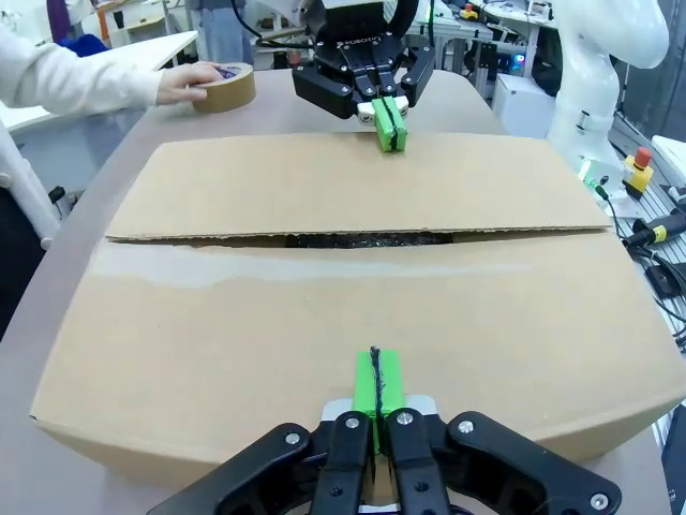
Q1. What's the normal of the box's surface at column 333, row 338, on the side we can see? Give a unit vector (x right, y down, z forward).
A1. x=0.00, y=-0.73, z=-0.69

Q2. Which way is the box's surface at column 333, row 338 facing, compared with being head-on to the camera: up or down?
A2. Up

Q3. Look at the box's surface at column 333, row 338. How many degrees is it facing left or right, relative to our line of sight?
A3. Left by 1°

